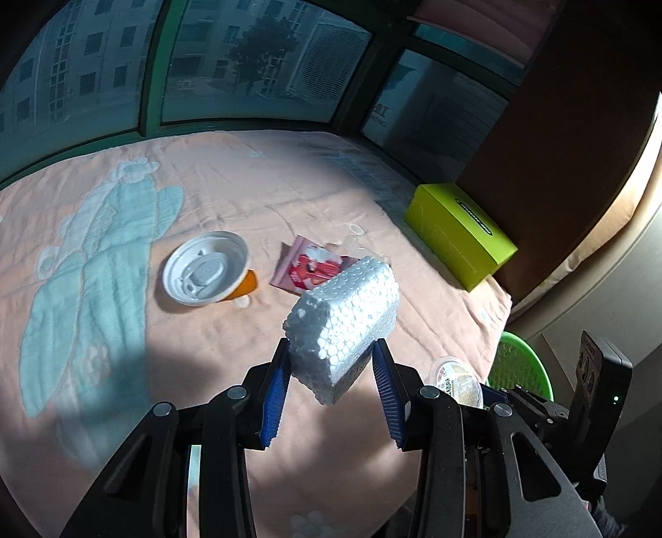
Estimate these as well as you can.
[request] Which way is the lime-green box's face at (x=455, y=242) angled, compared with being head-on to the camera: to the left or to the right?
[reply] Left
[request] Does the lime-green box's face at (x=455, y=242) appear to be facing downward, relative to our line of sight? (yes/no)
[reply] Yes
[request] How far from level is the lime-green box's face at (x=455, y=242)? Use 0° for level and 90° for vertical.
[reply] 84°
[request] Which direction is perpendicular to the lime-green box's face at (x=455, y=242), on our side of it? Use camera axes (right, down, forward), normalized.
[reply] (-0.82, 0.27, -0.51)
